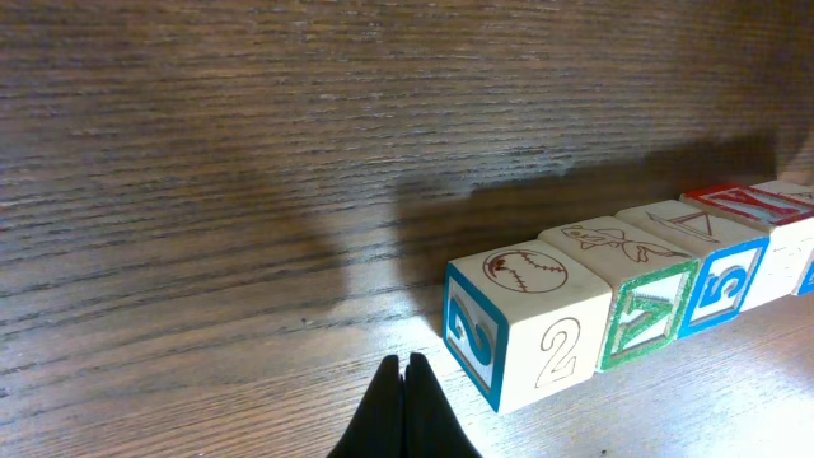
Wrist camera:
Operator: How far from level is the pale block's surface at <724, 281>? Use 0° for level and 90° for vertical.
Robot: 1 degree
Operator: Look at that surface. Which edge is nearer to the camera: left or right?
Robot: the left edge
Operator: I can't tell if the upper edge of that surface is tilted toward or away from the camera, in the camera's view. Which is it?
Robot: toward the camera
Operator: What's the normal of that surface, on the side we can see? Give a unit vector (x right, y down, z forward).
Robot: (0.39, 0.40, -0.83)
